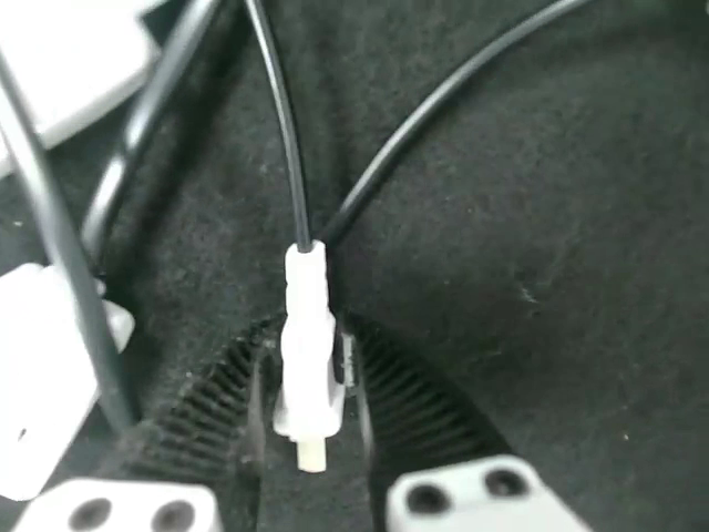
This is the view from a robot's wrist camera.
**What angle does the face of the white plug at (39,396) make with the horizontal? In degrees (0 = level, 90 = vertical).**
10 degrees

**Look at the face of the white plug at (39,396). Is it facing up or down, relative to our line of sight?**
Down

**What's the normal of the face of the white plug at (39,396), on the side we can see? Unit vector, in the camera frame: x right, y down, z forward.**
[0.07, 0.26, -0.96]

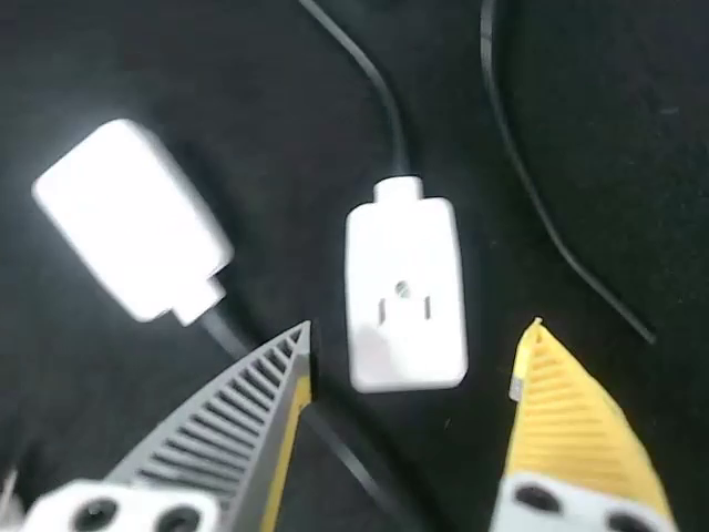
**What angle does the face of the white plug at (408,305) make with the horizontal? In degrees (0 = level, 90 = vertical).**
3 degrees

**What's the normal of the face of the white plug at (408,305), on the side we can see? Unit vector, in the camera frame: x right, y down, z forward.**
[-0.03, -0.08, -1.00]

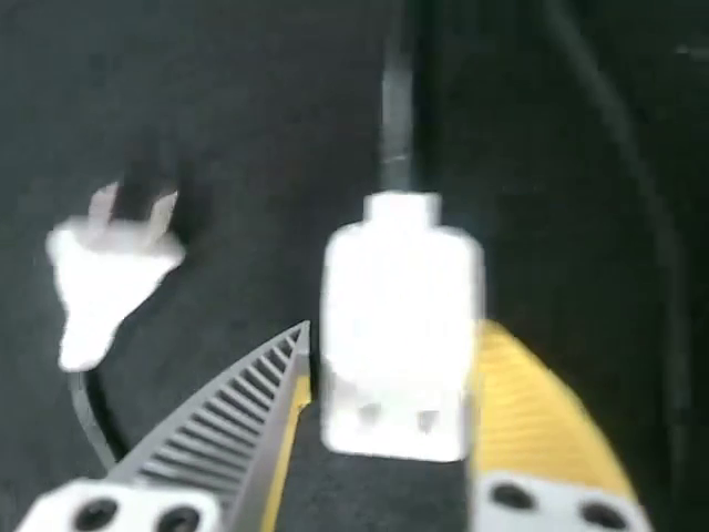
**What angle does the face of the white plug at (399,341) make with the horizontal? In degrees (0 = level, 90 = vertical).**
5 degrees

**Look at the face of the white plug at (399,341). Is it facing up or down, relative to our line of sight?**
Down

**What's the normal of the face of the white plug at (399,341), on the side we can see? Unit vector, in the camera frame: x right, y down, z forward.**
[-0.04, 0.13, -0.99]

